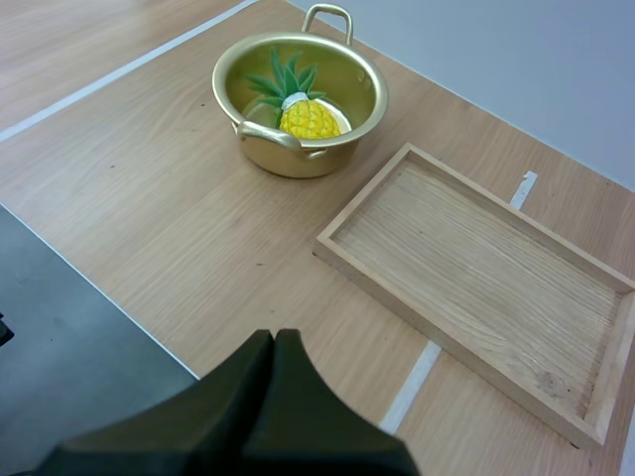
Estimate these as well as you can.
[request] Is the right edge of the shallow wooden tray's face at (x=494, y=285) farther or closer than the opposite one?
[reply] Farther.
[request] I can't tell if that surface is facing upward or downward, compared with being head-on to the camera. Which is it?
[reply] Up.
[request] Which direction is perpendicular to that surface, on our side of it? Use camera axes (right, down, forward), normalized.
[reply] (0.11, -0.51, -0.85)
